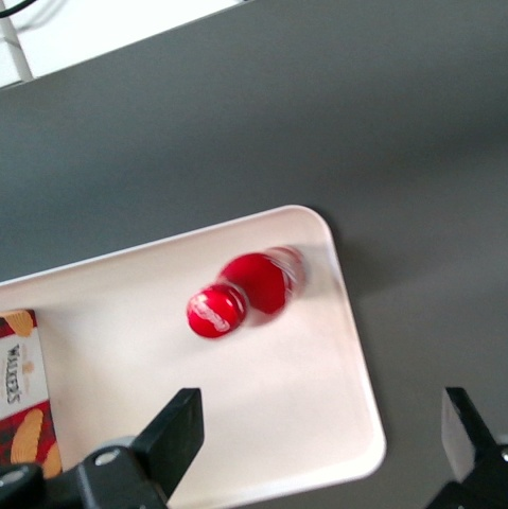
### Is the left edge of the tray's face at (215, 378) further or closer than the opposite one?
further

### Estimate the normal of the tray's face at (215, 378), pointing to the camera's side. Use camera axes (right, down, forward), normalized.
(-0.25, 0.05, -0.97)

